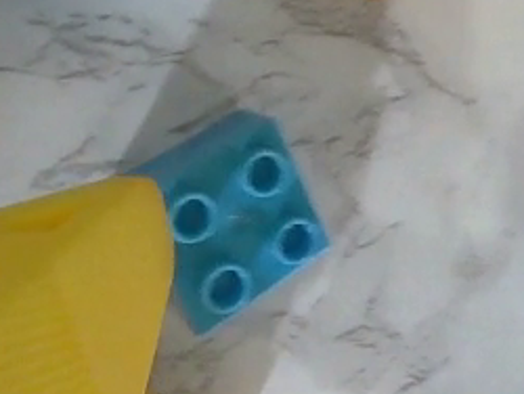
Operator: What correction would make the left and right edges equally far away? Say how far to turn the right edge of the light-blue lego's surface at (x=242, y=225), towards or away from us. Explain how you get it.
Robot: Normal (right, down, forward): (0.38, 0.16, -0.91)
Result: turn it 22° towards us
